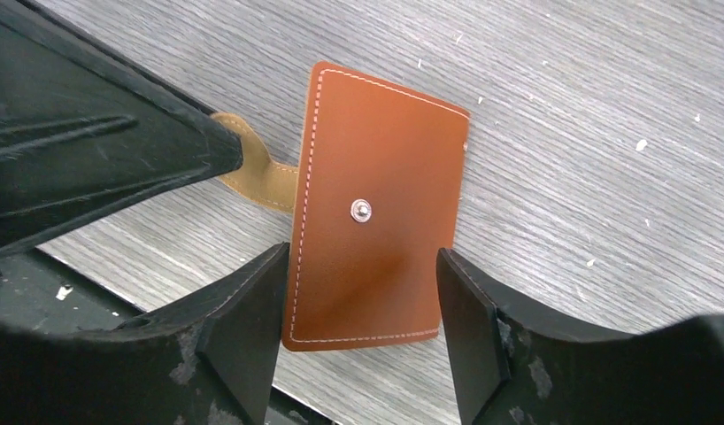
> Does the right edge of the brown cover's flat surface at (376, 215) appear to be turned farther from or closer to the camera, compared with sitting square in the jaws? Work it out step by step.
Normal (right, down, forward): [0.52, 0.07, -0.85]
Line between the fingertips: [1.00, 0.01, -0.02]
Result: Farther from the camera.
